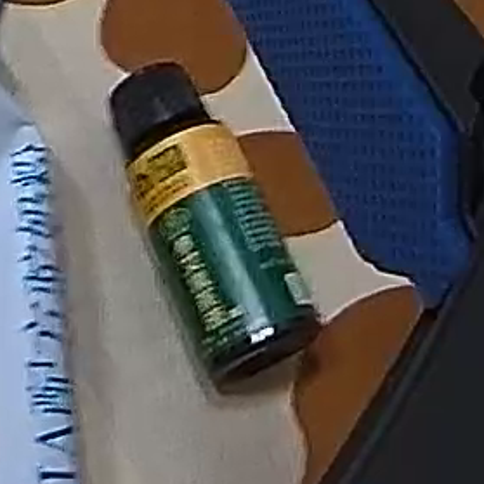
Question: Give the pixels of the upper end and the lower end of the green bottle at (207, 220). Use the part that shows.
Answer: (142, 68) and (269, 371)

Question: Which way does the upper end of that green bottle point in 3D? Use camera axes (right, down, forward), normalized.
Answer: x=-0.39, y=-0.85, z=0.35

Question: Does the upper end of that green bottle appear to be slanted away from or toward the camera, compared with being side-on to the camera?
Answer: Away.

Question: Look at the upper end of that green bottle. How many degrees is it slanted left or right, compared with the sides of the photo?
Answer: Left by 23 deg.

